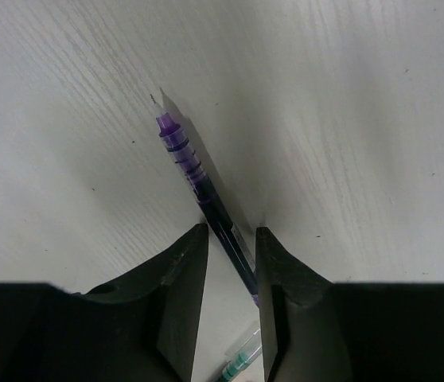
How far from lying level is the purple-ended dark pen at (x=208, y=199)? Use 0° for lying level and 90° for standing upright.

1°

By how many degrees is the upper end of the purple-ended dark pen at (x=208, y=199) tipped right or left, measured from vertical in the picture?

29° left

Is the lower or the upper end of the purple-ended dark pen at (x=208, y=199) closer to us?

Upper

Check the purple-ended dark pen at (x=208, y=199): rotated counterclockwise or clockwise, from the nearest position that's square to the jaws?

Counterclockwise

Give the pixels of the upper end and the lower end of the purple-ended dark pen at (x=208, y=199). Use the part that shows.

(x=150, y=95) and (x=264, y=299)

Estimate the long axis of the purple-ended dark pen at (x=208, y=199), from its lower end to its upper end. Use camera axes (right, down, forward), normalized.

[-0.40, -0.78, -0.48]

